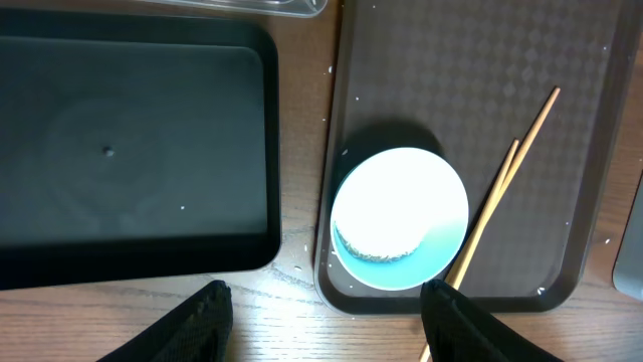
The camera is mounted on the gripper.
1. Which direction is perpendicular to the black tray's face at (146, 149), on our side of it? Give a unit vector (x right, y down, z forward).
[0.18, 0.17, -0.97]
